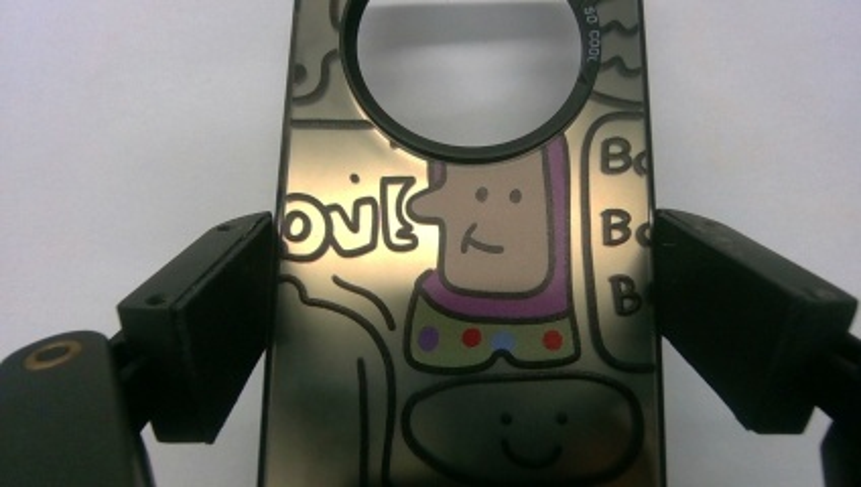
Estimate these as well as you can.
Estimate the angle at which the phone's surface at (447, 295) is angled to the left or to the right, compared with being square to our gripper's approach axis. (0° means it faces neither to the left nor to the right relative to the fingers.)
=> Left by 1 degree.
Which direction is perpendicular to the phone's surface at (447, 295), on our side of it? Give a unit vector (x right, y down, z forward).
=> (-0.01, -0.15, -0.99)
